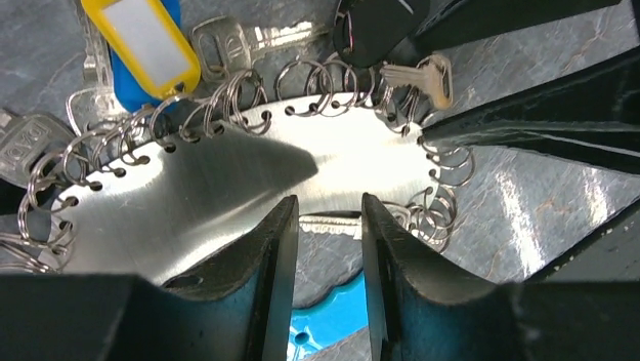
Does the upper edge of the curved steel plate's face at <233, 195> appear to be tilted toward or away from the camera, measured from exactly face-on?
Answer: toward
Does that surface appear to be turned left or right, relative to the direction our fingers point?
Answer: right
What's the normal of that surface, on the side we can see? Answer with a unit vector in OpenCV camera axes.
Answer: [0.30, 0.34, -0.89]
